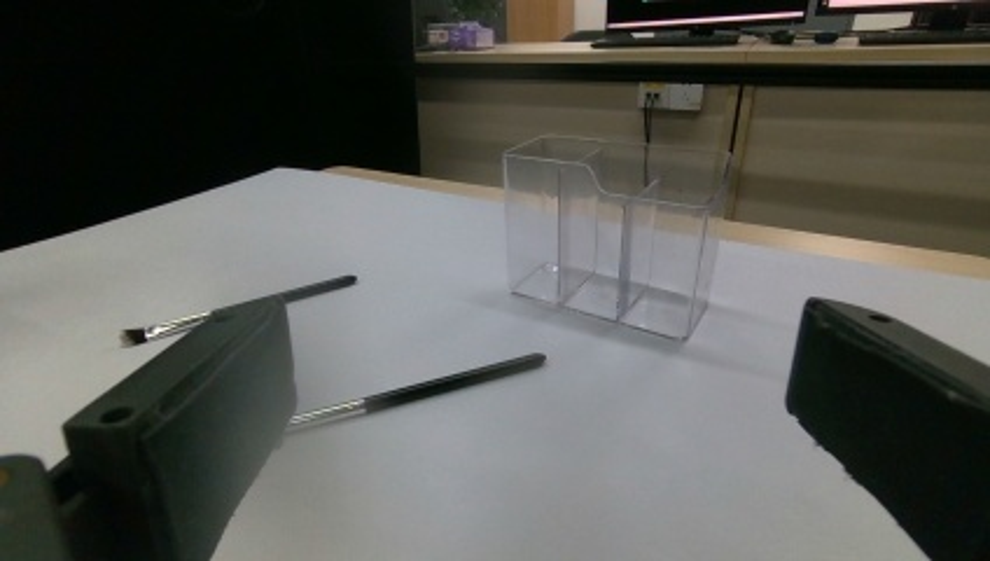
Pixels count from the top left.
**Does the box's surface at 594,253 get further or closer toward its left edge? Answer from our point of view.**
Further.

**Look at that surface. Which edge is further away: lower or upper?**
Lower.

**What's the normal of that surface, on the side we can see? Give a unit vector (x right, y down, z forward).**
[-0.56, 0.42, -0.71]

